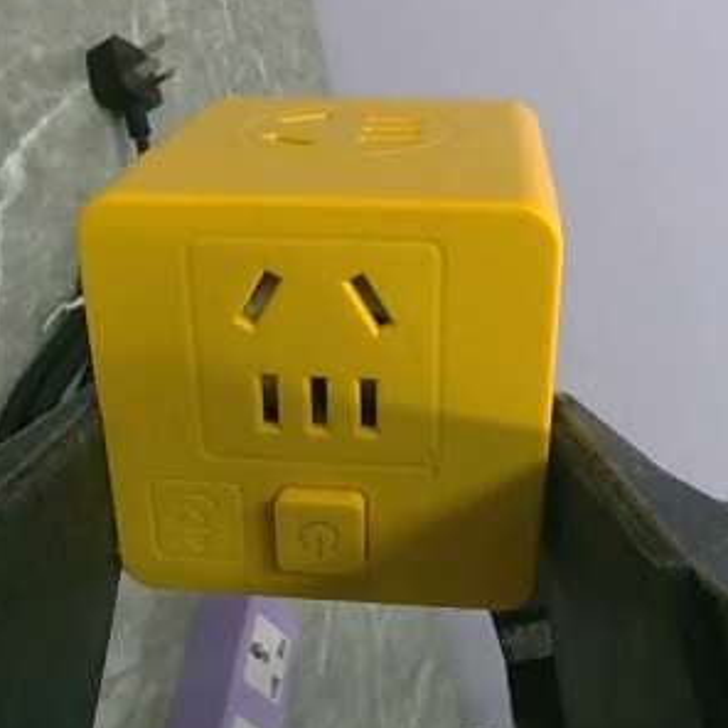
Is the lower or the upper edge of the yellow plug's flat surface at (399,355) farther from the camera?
the lower edge
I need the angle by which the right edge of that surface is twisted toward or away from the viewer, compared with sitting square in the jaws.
toward the viewer by 5°
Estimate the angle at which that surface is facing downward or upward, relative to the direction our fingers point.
upward by 27°
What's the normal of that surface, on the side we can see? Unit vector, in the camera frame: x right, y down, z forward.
x=-0.11, y=0.47, z=-0.88
